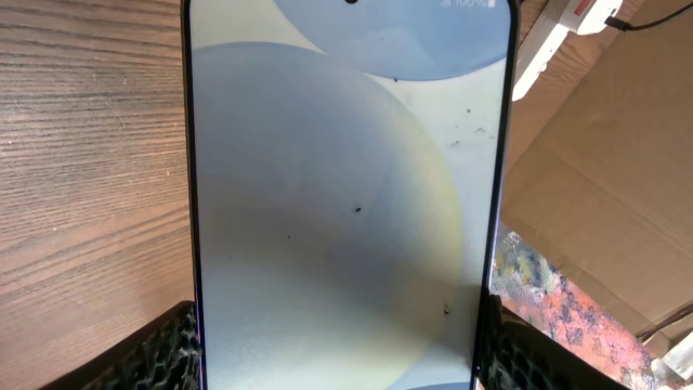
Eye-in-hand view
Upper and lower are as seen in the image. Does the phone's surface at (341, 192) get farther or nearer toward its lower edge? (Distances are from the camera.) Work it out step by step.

Normal (right, down, forward): (0.04, 0.25, -0.97)
Result: Farther

